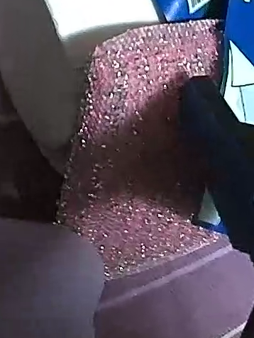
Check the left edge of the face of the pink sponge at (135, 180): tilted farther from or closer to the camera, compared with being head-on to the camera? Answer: Closer
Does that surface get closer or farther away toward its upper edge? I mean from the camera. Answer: Closer
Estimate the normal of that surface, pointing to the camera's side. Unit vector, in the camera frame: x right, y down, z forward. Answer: x=0.38, y=0.63, z=-0.68
